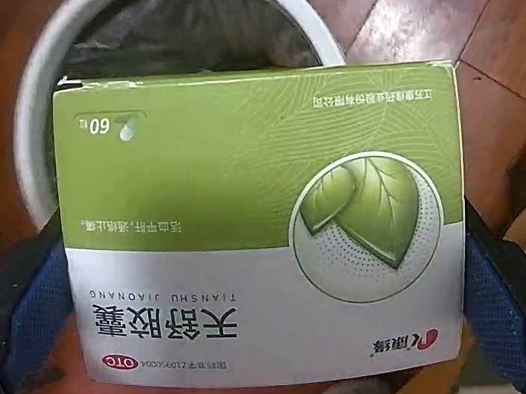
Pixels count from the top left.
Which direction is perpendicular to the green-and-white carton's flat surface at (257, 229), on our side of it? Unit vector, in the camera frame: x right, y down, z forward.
(0.01, 0.17, -0.98)
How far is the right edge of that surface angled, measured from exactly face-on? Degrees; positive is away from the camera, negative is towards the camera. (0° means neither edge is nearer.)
0
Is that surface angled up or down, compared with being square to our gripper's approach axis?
Up
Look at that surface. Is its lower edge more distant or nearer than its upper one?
More distant
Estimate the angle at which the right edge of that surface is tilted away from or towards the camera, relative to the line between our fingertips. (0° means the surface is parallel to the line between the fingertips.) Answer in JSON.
{"direction": "away", "degrees": 1}
